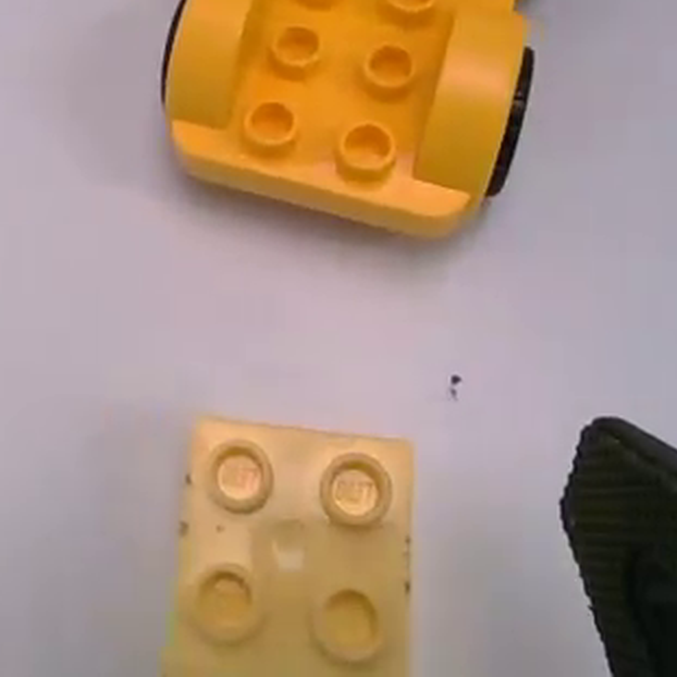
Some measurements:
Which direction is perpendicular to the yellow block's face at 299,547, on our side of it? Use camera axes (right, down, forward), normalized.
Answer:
x=0.04, y=-0.29, z=-0.96
